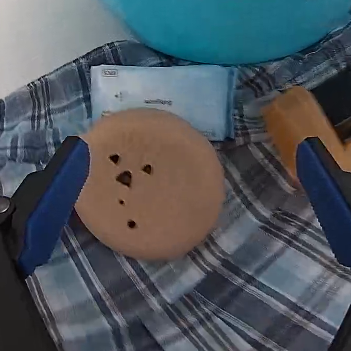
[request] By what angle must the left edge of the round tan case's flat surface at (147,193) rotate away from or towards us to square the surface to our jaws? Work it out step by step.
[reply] Normal (right, down, forward): (-0.04, 0.13, -0.99)
Line between the fingertips: (1.00, 0.01, -0.04)
Result: 0 degrees
